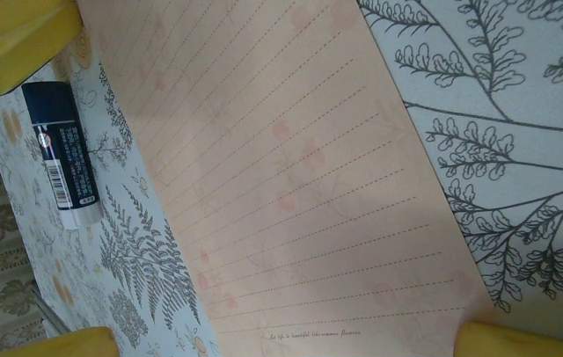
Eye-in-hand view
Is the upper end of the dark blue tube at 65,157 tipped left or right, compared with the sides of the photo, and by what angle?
16 degrees left
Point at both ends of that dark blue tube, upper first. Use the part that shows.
43,81 and 85,226
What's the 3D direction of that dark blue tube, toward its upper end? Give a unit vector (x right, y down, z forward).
[-0.09, -0.97, -0.23]
